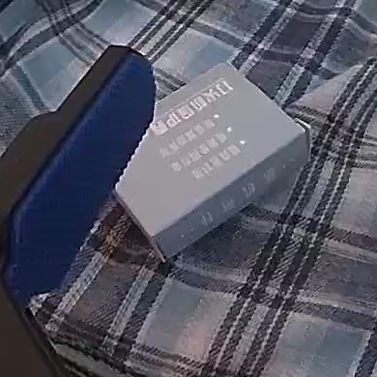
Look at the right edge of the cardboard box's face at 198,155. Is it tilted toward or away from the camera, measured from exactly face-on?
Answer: Toward the camera.
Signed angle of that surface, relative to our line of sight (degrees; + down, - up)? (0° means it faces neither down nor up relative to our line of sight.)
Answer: -34
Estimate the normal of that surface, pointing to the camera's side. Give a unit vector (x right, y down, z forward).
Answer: [-0.21, -0.50, -0.84]
